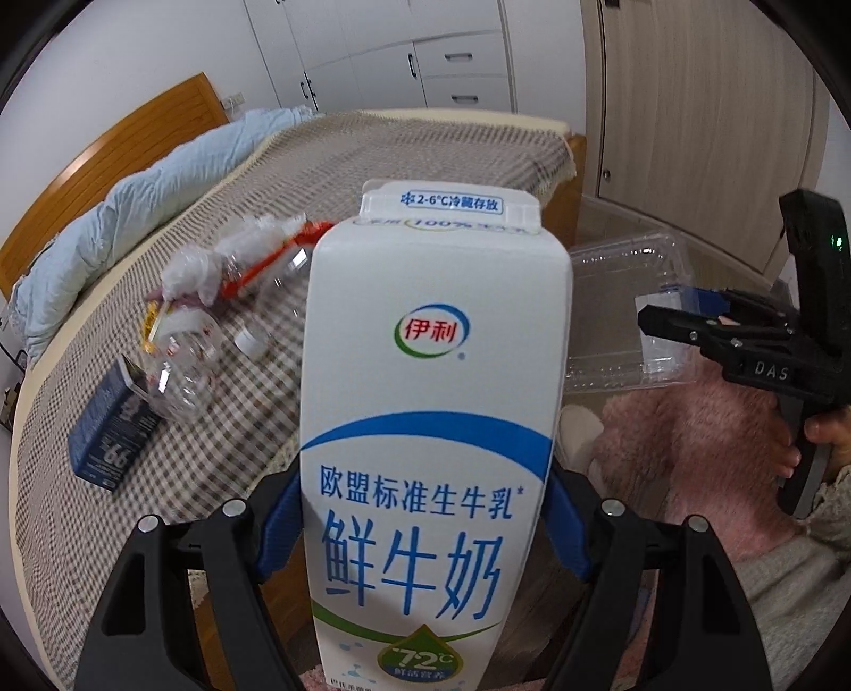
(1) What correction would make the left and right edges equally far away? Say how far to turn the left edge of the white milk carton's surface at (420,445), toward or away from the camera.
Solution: turn it toward the camera by 6°
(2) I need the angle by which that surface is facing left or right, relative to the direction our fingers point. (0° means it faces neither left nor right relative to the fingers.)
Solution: left by 7°
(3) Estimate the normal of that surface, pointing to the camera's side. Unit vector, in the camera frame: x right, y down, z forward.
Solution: (-0.09, -0.03, -1.00)
